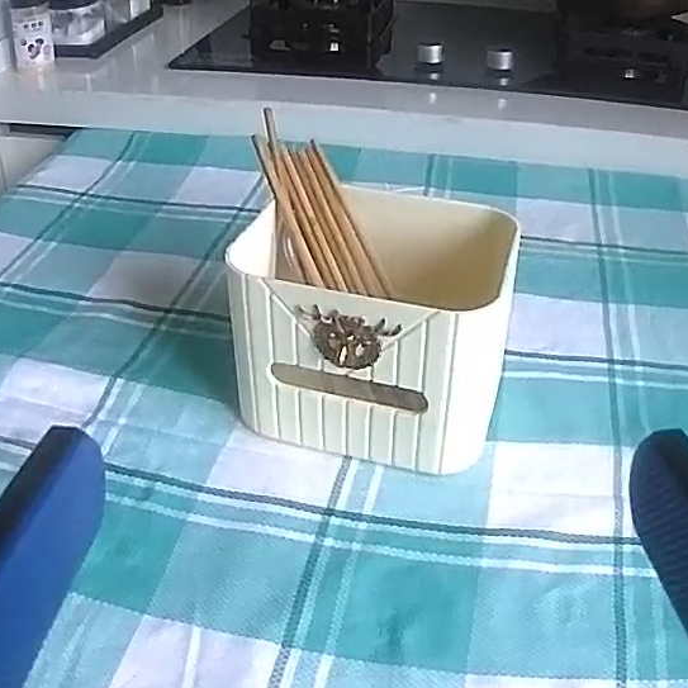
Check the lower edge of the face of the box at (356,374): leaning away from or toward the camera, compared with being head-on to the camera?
away from the camera
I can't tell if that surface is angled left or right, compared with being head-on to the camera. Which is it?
left
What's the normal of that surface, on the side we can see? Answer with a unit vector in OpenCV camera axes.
[-0.30, 0.59, -0.75]
